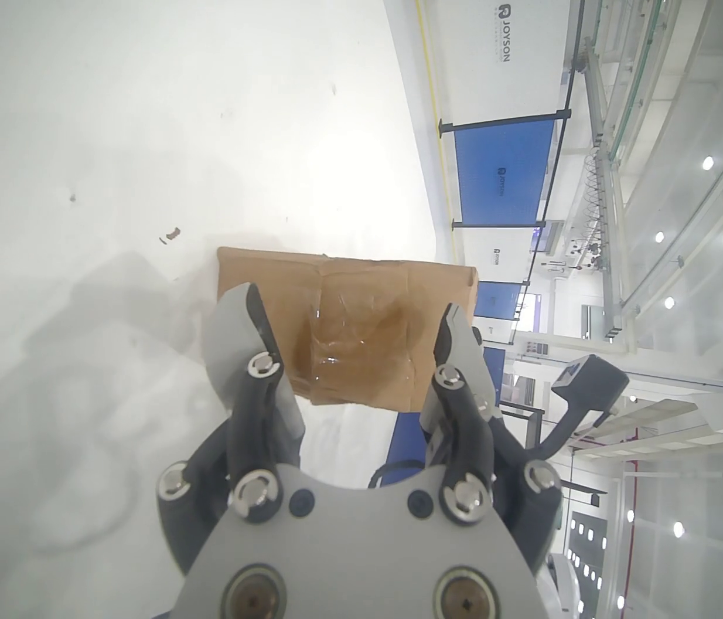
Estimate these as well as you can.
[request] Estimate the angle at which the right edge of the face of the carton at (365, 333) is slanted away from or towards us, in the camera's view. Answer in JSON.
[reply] {"direction": "towards", "degrees": 3}
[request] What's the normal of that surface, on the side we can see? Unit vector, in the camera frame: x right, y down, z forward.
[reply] (-0.06, 0.04, -1.00)
